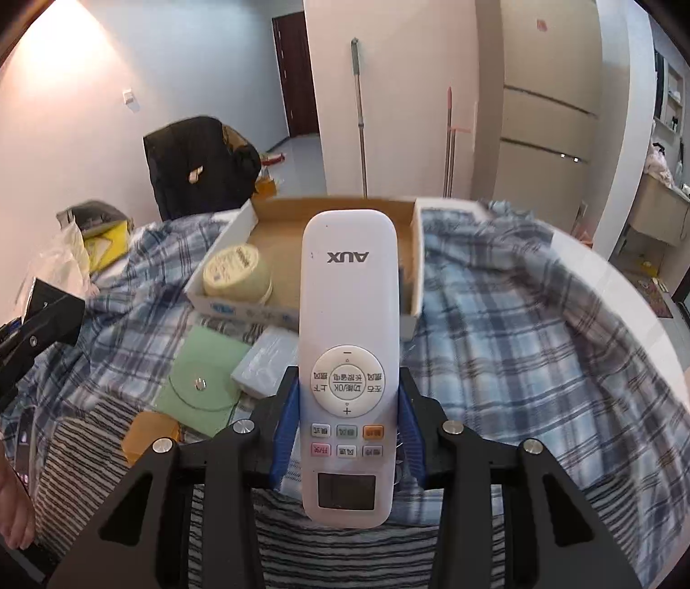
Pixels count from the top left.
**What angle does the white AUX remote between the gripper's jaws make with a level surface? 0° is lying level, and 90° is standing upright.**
35 degrees

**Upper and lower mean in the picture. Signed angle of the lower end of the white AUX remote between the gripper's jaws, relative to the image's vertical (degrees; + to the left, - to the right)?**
0

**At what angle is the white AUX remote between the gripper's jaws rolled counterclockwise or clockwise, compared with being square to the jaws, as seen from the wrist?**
0 degrees

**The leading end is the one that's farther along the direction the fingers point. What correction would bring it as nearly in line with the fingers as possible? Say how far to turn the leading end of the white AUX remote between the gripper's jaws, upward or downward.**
turn it down by 67 degrees

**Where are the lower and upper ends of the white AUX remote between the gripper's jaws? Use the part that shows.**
<347, 528> and <349, 209>

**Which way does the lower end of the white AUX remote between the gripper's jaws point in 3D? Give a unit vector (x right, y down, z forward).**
[-0.01, 0.98, -0.17]

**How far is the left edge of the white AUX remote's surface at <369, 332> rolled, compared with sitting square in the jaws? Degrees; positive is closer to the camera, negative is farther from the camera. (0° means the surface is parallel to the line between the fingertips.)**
-5

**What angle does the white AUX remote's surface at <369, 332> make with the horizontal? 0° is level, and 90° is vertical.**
36 degrees

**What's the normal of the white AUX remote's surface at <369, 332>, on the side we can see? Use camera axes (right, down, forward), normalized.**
[-0.09, -0.17, -0.98]

